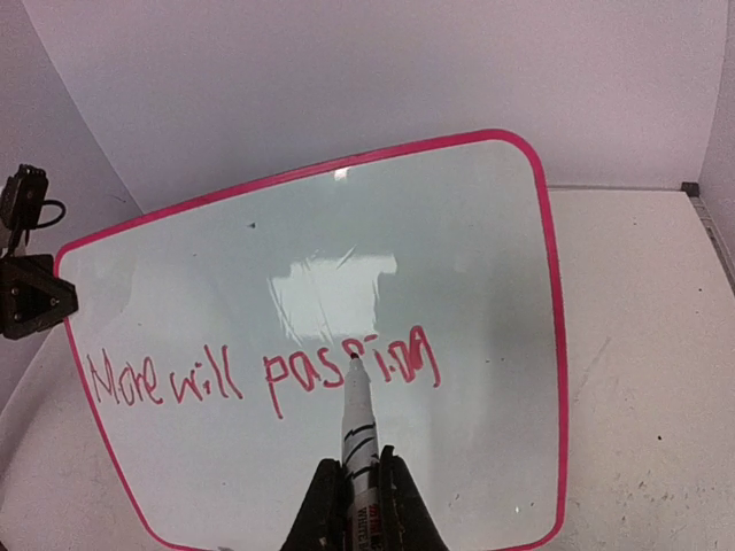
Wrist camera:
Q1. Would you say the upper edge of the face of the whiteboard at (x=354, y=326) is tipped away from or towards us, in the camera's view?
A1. towards

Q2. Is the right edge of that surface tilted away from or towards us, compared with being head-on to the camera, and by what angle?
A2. 11° towards

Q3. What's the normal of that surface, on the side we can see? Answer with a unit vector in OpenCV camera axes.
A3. x=-0.15, y=0.15, z=-0.98

